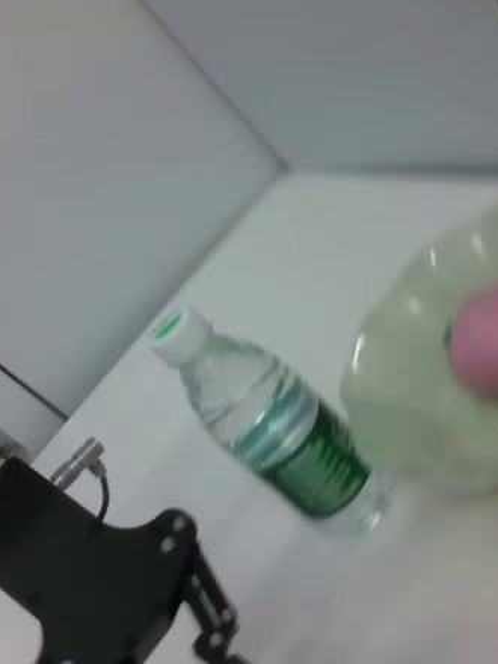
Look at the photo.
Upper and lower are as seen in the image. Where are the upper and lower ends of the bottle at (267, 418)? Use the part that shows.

(167, 312) and (372, 528)

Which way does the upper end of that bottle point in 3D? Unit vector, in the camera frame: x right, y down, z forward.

x=-0.65, y=-0.70, z=-0.31

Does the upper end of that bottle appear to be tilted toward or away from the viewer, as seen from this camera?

toward

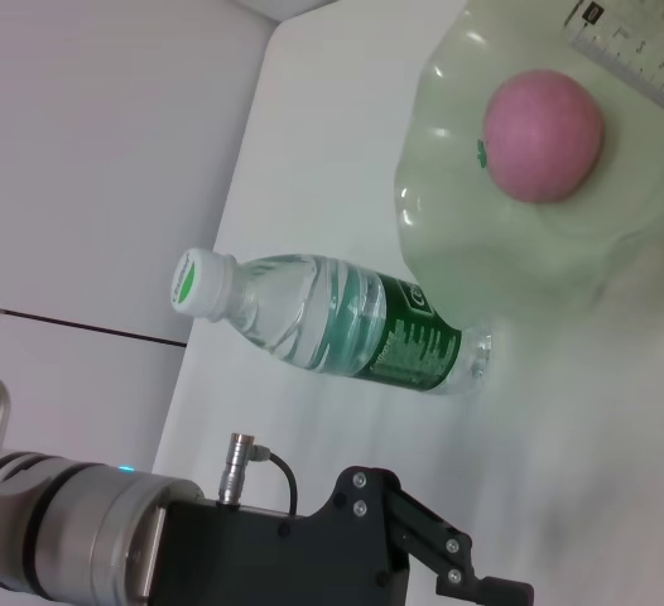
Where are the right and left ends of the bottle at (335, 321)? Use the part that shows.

(486, 369) and (176, 271)

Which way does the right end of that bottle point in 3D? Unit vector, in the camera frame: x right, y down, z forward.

x=0.89, y=0.29, z=0.36

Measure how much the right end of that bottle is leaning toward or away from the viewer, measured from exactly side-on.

23° away

